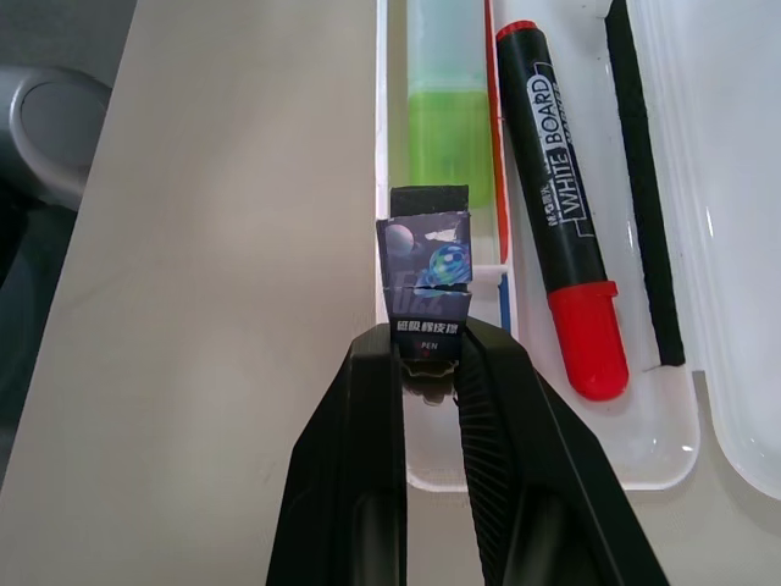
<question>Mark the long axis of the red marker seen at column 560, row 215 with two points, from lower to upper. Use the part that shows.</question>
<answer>column 604, row 399 and column 512, row 24</answer>
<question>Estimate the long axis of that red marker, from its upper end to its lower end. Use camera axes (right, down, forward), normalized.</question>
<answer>[0.17, 0.97, -0.17]</answer>
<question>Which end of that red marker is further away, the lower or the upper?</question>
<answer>The upper end.</answer>
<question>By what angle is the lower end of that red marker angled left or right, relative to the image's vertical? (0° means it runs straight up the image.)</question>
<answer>Right by 14 degrees.</answer>
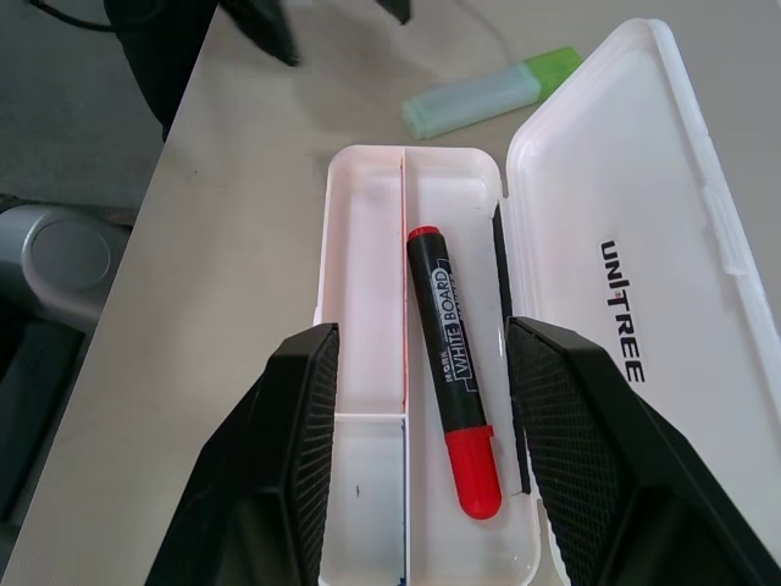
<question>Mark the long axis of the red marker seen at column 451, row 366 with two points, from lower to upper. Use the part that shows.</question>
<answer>column 484, row 519 and column 422, row 226</answer>
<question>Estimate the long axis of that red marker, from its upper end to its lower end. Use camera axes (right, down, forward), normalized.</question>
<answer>[0.17, 0.93, -0.32]</answer>
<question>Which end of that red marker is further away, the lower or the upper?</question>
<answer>The upper end.</answer>
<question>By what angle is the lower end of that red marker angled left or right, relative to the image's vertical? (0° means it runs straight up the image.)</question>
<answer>Right by 12 degrees.</answer>
